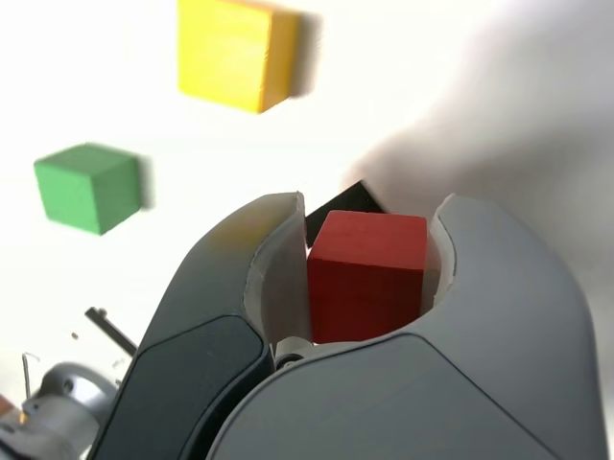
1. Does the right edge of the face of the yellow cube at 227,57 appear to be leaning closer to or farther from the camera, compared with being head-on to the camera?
Closer to the camera.
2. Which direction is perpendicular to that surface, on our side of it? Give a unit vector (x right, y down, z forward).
[-0.26, 0.47, -0.85]
